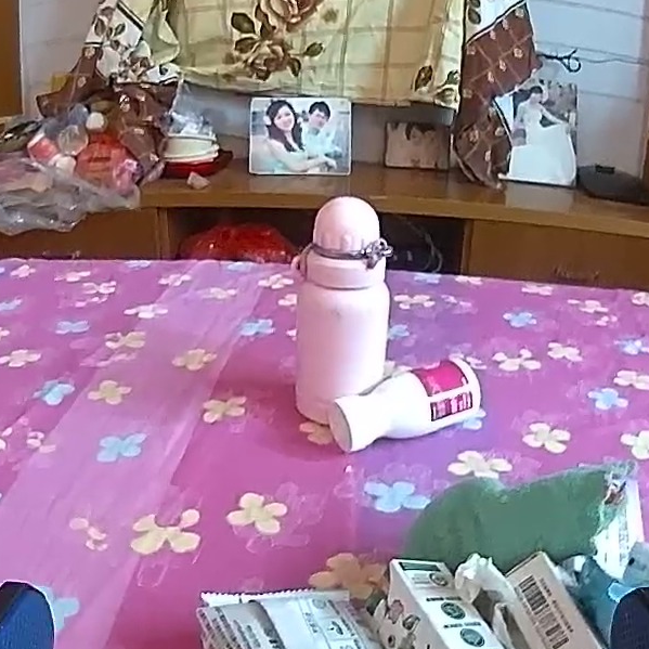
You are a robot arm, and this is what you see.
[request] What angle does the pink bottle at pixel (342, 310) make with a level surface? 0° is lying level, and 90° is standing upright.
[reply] 83°.
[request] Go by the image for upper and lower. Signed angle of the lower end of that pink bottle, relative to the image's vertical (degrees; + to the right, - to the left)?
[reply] -5
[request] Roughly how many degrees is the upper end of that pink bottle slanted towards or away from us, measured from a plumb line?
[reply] 6° away from us.
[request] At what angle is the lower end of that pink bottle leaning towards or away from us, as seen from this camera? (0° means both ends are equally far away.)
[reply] 16° away from us.
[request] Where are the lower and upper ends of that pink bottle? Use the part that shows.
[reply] (333, 424) and (351, 196)
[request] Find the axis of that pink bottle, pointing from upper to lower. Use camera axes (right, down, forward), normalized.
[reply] [-0.07, 0.95, 0.29]
